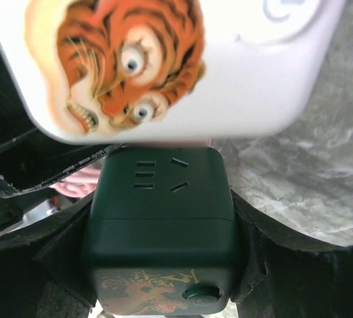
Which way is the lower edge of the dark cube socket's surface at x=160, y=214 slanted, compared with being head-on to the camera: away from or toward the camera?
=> Toward the camera
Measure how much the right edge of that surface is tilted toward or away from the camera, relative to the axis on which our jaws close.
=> Away from the camera by 3°
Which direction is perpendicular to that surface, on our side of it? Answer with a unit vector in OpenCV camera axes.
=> (0.04, -0.65, -0.76)
